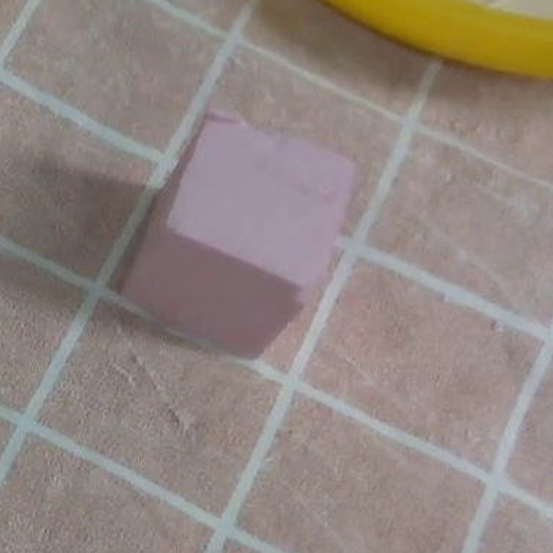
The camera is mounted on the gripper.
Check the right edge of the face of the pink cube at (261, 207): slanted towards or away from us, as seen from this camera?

Away.

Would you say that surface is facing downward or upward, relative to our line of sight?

Up.

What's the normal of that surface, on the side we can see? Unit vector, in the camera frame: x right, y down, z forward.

[0.34, -0.45, -0.82]

